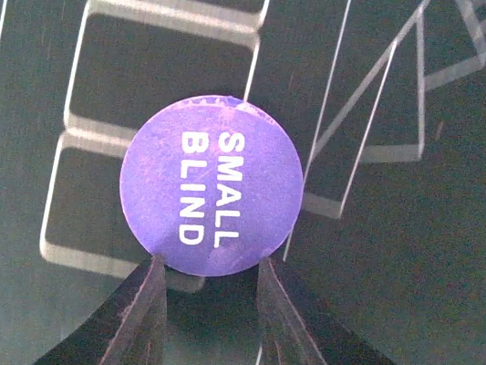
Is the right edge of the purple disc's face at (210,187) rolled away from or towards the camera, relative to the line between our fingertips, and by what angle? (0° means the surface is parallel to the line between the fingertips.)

0 degrees.

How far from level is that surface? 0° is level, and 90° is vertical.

2 degrees.

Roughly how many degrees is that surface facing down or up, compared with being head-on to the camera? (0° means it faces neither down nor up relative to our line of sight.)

Down by 12 degrees.

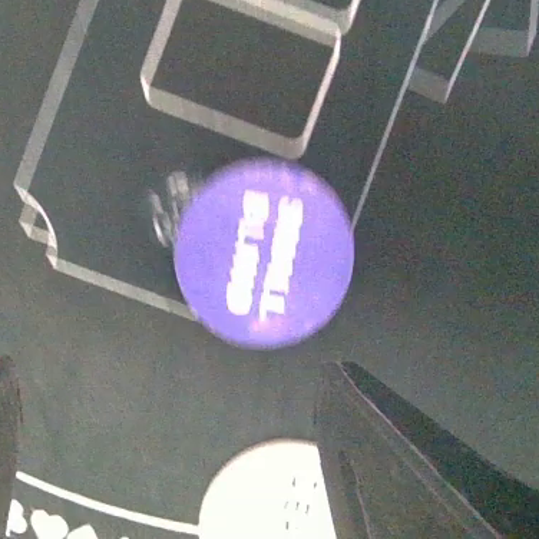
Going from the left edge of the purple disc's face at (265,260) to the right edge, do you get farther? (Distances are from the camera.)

Yes.

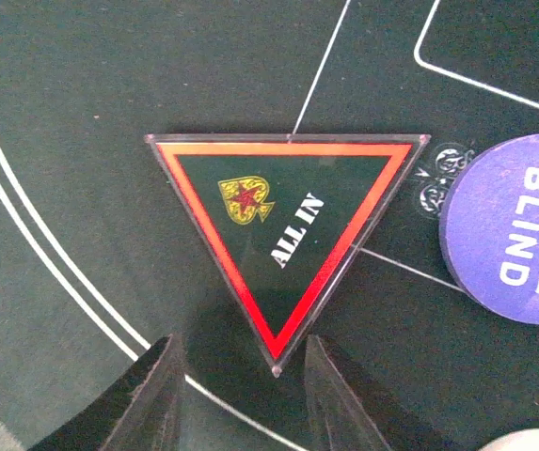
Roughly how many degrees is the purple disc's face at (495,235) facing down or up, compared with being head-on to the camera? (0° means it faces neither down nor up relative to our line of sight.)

Down by 3 degrees.

